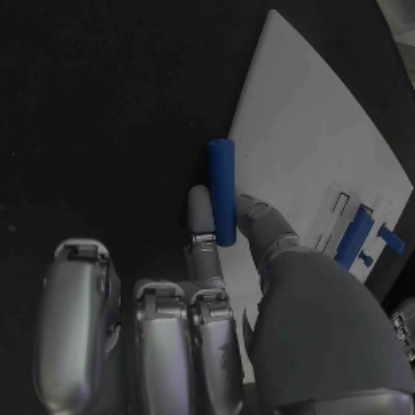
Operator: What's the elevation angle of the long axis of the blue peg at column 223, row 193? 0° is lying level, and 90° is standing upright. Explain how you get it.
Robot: Ends: upper column 219, row 138; lower column 227, row 247
Axis, lower to upper (right, down, forward): [-0.12, -0.89, -0.44]
Up: [0.38, 0.42, -0.82]
Result: 4°
